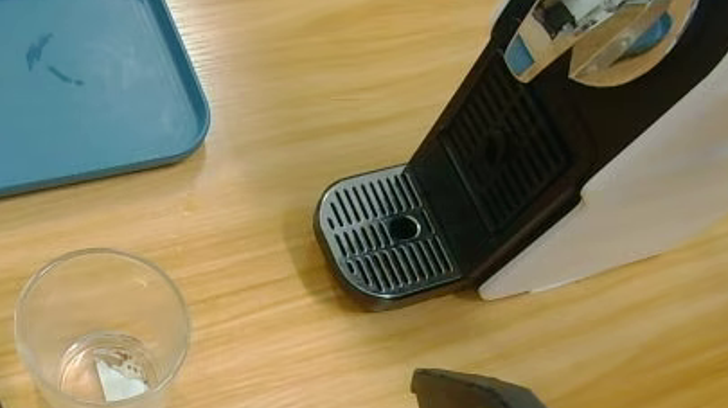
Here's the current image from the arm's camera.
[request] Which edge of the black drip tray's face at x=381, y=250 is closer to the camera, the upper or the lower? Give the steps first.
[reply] Normal (right, down, forward): [0.37, -0.57, -0.73]
Result: the lower edge
